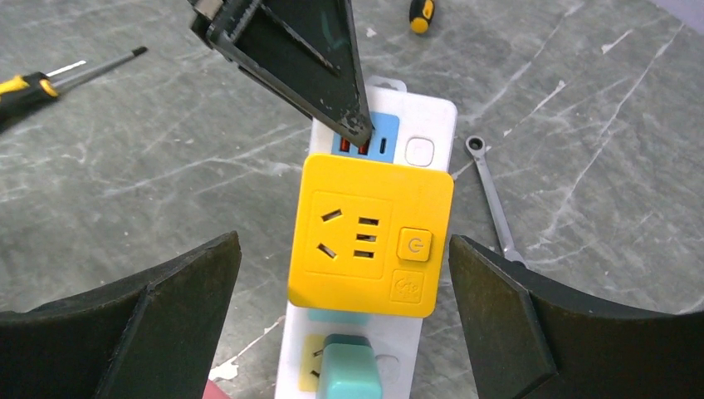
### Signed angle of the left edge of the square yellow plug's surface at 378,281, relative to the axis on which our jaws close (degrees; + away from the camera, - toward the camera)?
-3

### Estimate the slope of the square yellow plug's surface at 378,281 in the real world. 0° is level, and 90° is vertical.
25°

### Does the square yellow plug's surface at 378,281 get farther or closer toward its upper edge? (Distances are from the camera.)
closer

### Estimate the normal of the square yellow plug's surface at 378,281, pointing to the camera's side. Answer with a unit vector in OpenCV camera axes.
x=0.04, y=0.10, z=-0.99

